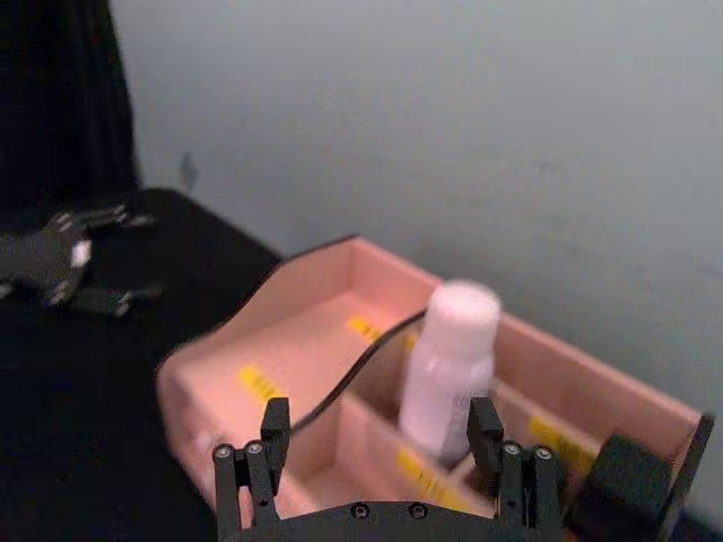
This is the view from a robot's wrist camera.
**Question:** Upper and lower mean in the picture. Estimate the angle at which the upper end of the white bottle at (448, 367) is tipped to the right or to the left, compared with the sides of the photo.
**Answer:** to the right by 17 degrees

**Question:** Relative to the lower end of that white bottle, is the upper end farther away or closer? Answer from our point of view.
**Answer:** closer

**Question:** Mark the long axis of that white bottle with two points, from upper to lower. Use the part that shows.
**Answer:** (474, 282) and (420, 455)

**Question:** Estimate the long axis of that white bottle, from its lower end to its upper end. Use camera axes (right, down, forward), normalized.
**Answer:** x=0.17, y=-0.90, z=-0.40

